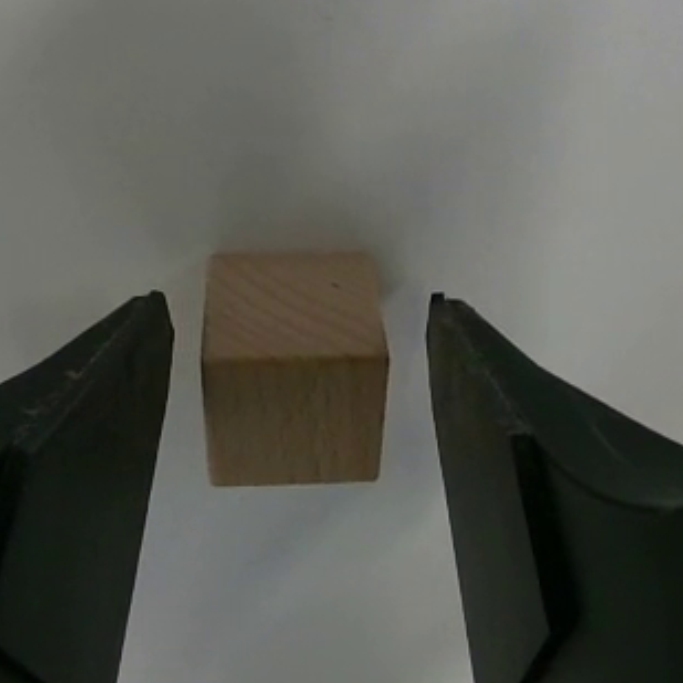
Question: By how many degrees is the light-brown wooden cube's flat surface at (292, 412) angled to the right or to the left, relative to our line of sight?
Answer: 0 degrees.

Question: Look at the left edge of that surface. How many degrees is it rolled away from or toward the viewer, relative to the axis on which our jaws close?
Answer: 2 degrees toward.

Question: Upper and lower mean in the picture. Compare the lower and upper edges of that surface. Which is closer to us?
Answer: Upper.

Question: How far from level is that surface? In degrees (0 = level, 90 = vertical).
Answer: 2 degrees.

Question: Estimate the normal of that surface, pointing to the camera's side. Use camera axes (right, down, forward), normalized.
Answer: x=0.05, y=0.63, z=-0.77

